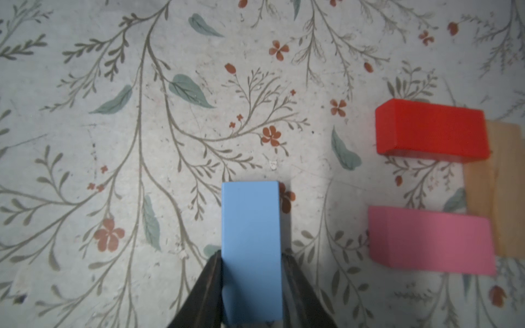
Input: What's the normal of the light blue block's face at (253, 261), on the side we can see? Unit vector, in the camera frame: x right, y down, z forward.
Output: x=0.08, y=-0.15, z=-0.98
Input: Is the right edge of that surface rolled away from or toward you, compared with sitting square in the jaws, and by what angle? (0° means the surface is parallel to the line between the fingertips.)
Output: 2 degrees away from me
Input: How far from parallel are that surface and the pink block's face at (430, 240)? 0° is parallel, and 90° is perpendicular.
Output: 2 degrees
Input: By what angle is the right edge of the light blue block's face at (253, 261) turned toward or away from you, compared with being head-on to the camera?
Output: 2 degrees away from me
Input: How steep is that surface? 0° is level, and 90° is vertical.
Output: 3 degrees
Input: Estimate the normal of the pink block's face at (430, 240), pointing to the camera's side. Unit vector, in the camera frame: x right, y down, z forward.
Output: x=0.12, y=-0.16, z=-0.98
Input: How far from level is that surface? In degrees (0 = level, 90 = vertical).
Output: 1 degree
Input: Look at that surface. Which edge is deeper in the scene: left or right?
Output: The right edge
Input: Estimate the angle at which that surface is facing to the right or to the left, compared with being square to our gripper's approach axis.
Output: 6 degrees to the right
